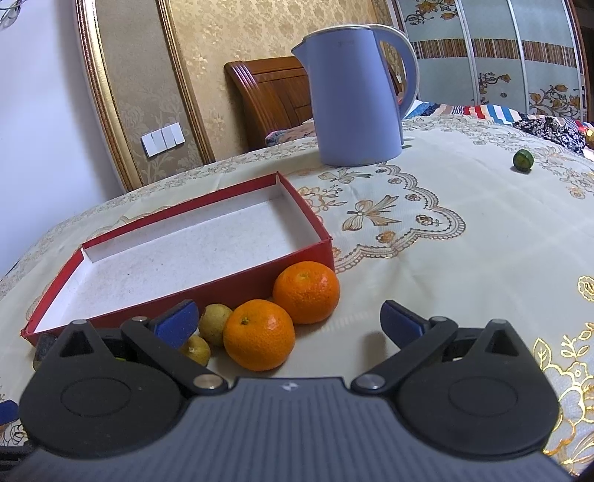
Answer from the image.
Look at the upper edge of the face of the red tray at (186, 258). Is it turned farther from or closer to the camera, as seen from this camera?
farther
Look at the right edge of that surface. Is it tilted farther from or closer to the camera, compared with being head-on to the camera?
closer
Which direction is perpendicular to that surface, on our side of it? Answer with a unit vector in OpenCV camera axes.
x=-0.21, y=-0.81, z=-0.54
